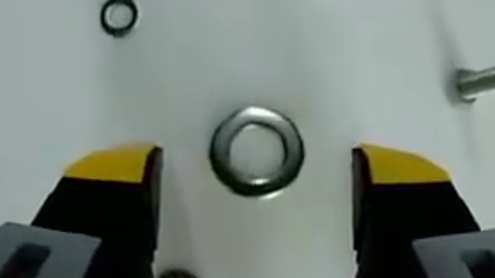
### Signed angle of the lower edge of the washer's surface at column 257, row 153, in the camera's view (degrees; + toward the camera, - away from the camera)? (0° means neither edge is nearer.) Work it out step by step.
Normal (right, down, forward): (-0.02, 0.03, -1.00)
Result: -4

